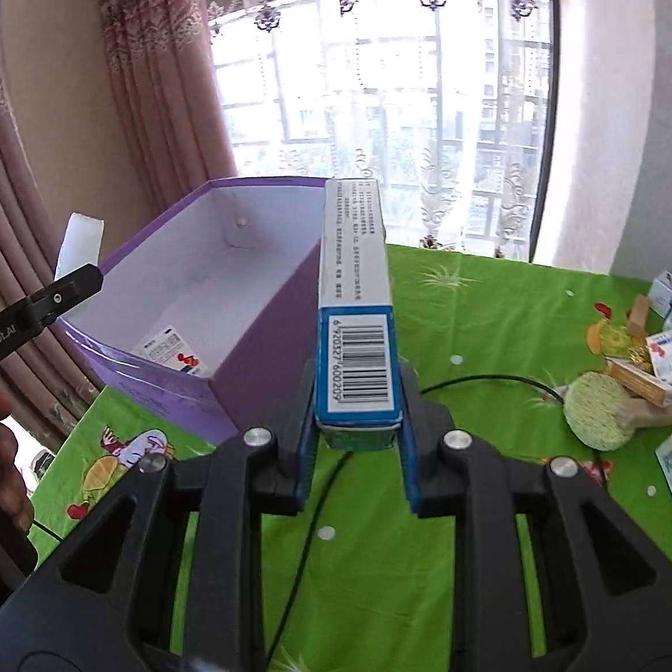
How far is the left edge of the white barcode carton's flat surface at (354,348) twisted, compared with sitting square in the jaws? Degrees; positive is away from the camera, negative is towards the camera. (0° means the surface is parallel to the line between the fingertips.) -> 3
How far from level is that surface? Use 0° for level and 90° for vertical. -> 10°.
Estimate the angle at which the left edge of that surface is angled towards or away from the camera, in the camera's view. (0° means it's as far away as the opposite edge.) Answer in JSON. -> {"direction": "away", "degrees": 4}
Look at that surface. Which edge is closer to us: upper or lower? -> The lower edge.
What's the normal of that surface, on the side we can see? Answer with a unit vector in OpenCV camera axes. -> [-0.09, -0.54, -0.84]
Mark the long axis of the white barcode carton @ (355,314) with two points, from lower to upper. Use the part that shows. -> (358,449) and (352,178)
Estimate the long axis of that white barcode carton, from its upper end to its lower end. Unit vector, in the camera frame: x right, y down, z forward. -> [-0.01, 0.85, -0.52]
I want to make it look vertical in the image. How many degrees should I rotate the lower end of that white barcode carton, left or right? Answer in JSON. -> {"turn": "left", "degrees": 1}
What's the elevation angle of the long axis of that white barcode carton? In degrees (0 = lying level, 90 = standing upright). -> 12°.
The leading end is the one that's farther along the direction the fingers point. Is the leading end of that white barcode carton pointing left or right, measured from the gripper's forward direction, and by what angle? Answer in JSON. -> {"direction": "left", "degrees": 2}
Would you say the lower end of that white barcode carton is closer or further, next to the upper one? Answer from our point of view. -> Closer.
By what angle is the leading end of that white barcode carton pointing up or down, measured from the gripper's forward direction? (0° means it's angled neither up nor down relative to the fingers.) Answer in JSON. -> {"direction": "up", "degrees": 35}
